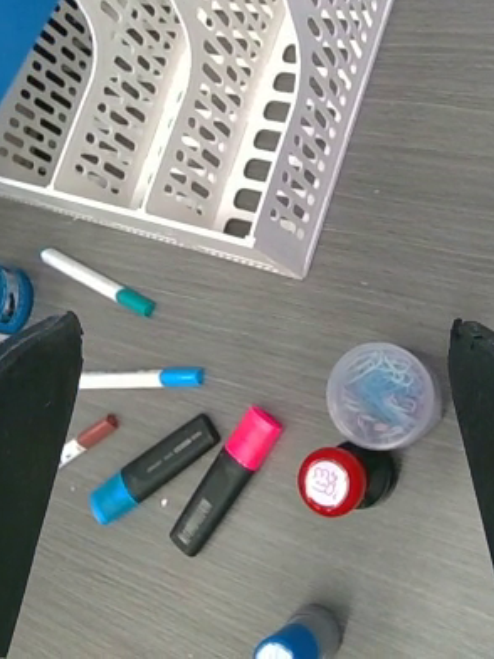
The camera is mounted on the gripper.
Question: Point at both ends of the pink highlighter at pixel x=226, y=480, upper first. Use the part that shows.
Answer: x=268, y=415 and x=180, y=549

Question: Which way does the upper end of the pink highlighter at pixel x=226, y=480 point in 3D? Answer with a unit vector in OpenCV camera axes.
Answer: x=0.54, y=-0.82, z=-0.19

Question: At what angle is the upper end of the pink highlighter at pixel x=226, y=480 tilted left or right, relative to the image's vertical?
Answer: right by 34 deg

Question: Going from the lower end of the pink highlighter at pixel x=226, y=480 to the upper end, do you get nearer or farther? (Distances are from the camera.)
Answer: nearer

